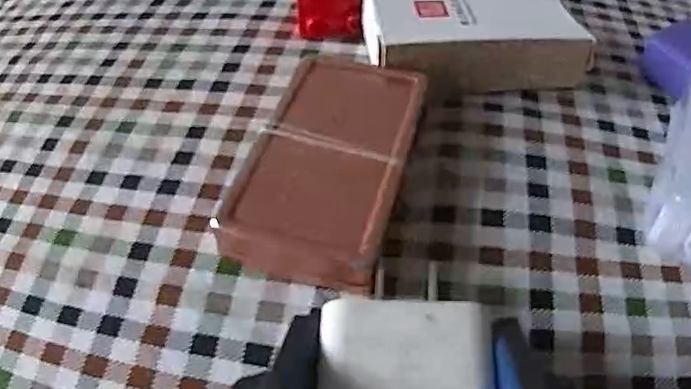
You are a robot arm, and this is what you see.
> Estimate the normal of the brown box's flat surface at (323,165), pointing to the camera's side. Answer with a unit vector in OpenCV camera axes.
(-0.03, -0.60, -0.80)
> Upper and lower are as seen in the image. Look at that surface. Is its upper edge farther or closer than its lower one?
farther
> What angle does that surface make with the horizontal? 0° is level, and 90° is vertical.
2 deg
